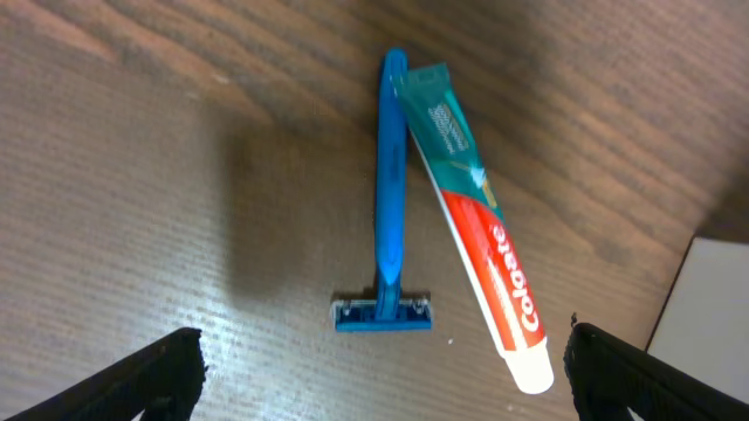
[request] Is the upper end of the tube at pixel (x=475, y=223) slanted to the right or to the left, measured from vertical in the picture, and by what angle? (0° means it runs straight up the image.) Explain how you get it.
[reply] Ends: upper (x=414, y=69); lower (x=541, y=392)
Result: to the left by 22 deg
